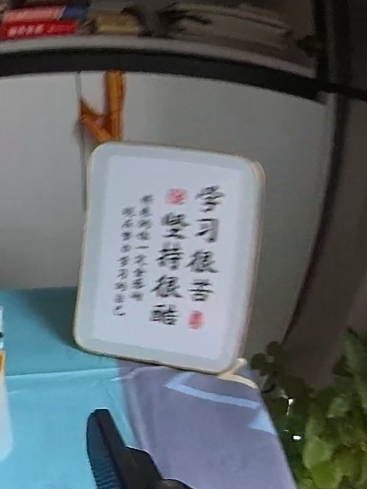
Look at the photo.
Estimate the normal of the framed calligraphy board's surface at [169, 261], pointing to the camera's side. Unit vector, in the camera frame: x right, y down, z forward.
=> [0.04, -0.01, -1.00]
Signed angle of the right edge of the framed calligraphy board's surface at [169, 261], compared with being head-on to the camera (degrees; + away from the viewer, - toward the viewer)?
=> 0
